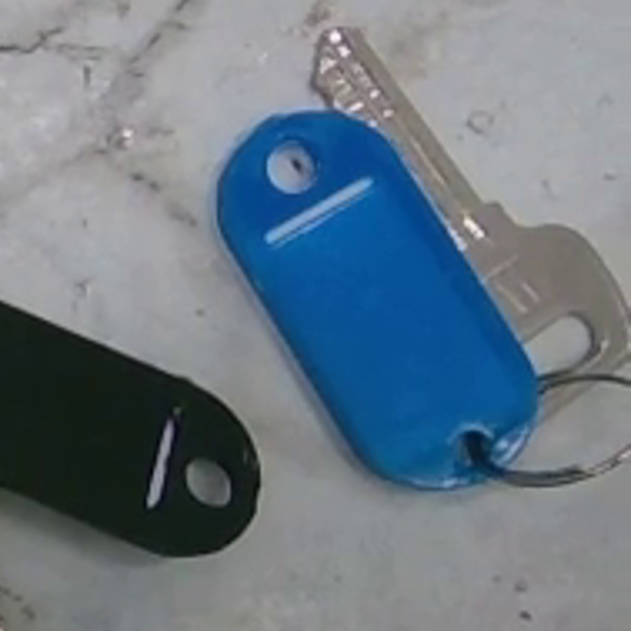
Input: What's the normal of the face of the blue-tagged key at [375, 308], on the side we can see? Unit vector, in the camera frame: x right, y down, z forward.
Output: x=0.35, y=-0.08, z=-0.93
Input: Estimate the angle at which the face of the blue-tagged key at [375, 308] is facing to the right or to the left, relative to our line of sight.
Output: 23° to the right
